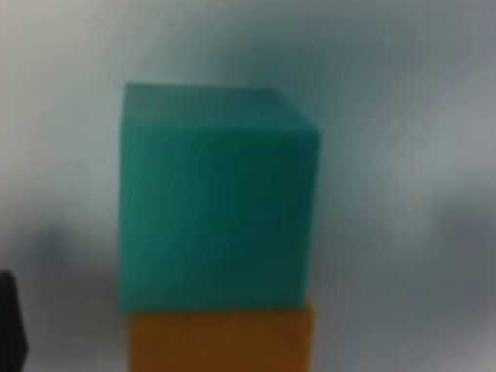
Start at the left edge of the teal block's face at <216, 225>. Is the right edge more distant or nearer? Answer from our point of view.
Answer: more distant
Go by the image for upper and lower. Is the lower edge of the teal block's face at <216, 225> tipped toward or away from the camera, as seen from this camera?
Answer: away
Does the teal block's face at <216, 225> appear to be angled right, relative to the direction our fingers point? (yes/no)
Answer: yes
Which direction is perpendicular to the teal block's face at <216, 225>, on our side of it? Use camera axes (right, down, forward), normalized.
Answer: x=0.23, y=0.33, z=-0.91
